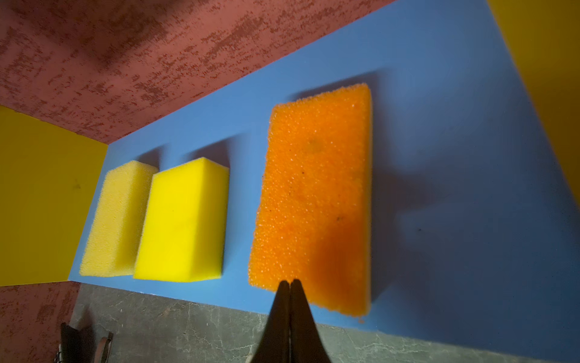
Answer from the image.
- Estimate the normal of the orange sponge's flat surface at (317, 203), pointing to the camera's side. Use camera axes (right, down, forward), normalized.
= [-0.47, -0.28, -0.84]
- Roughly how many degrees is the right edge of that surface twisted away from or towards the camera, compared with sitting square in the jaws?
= towards by 30°
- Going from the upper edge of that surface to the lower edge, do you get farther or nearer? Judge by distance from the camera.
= nearer
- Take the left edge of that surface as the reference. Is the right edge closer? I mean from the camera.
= yes
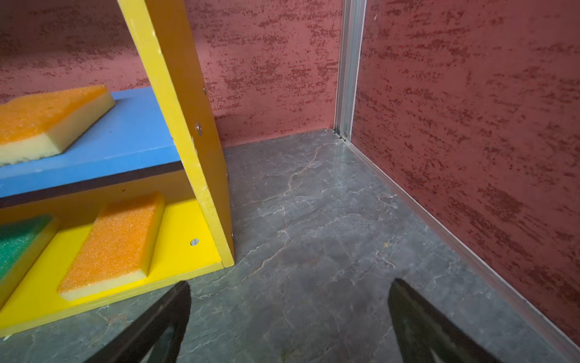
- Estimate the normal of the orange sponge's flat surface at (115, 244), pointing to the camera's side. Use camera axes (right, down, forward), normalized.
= [-0.06, -0.76, -0.65]
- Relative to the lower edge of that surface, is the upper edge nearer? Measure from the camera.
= no
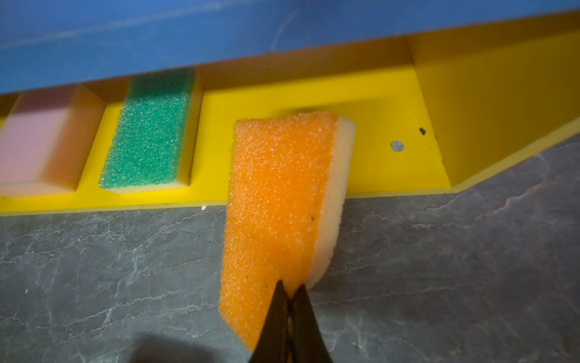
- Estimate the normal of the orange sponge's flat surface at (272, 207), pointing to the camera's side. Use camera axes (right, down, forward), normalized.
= [-0.68, -0.07, -0.73]
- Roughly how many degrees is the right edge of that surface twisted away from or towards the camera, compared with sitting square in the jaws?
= towards by 44°
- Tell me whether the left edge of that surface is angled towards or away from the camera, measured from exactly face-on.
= away
